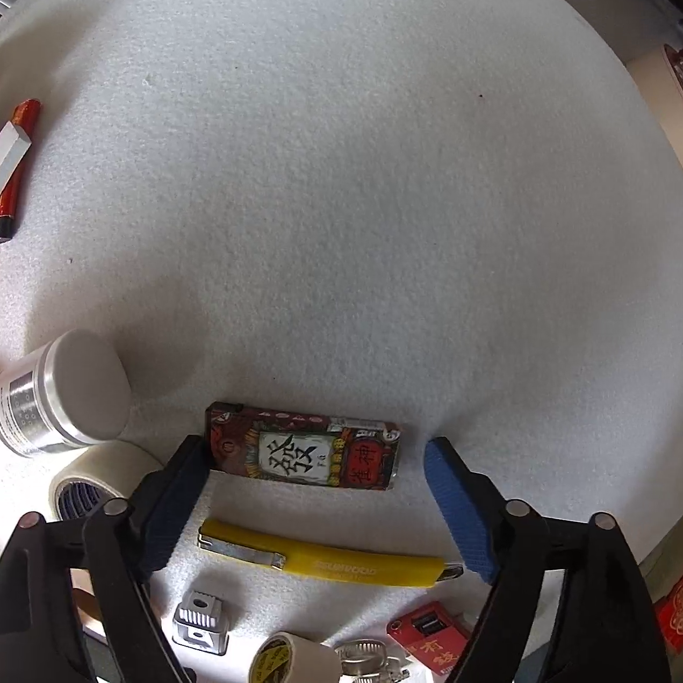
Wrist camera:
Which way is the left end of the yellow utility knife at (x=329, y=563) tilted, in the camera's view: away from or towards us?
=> Towards.
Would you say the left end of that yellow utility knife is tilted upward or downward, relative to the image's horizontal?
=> Up.
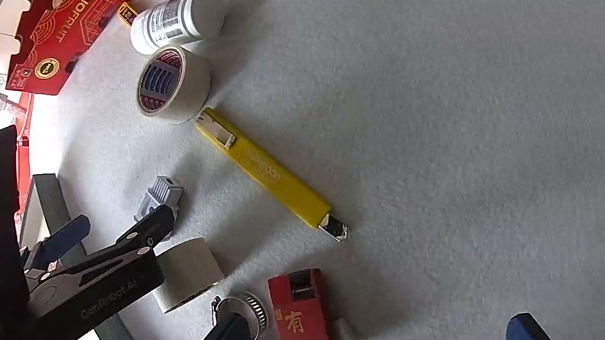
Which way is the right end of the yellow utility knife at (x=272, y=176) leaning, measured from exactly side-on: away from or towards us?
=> Towards.
